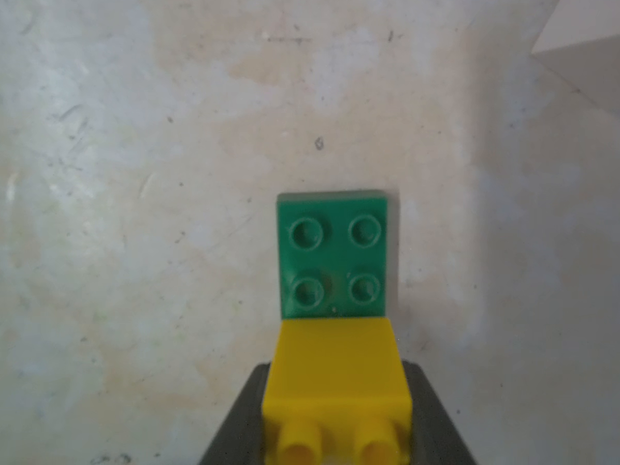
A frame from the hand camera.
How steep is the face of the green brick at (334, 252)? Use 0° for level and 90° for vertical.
6 degrees

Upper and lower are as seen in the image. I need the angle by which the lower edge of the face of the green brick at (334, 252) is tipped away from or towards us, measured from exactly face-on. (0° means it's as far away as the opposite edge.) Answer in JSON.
{"direction": "away", "degrees": 20}

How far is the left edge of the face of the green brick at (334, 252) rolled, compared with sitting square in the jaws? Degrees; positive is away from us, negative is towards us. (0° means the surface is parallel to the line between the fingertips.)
-3

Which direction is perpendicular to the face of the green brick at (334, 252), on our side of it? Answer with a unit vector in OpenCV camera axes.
(-0.03, 0.29, -0.96)

